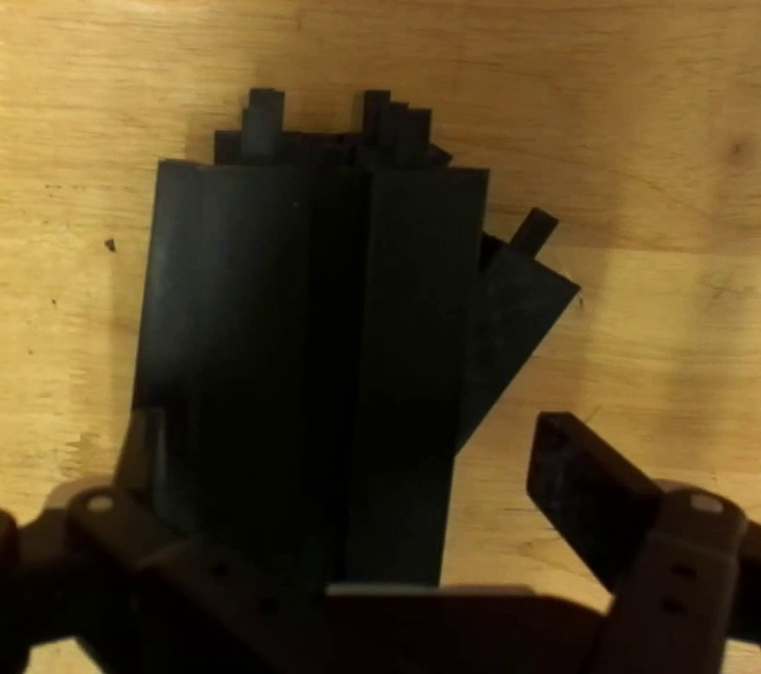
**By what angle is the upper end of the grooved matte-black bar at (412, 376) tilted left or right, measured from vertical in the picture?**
5° right.

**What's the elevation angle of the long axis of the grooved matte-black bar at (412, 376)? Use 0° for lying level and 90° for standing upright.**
4°.

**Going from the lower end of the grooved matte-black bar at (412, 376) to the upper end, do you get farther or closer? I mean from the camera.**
Closer.

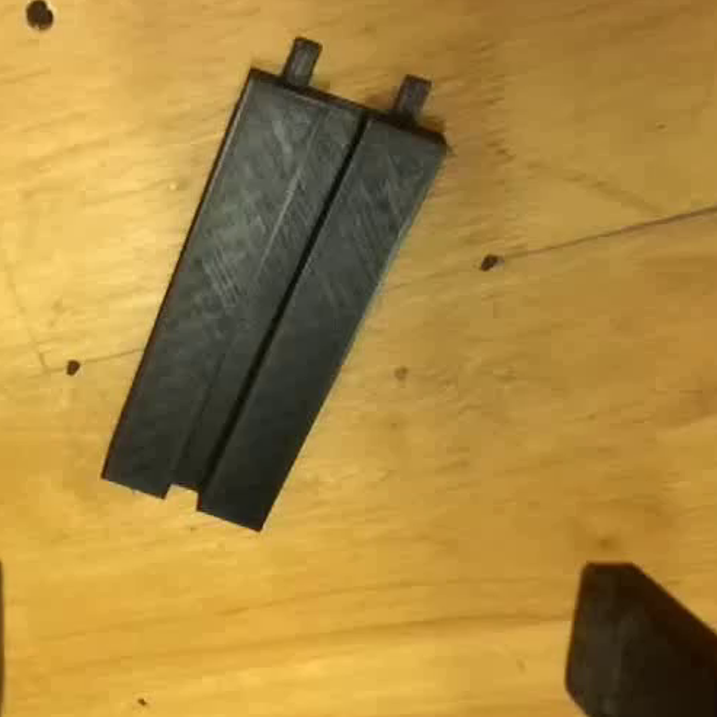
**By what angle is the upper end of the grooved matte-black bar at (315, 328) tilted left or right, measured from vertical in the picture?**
24° right.

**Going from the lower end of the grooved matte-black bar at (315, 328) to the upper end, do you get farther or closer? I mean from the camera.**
Closer.

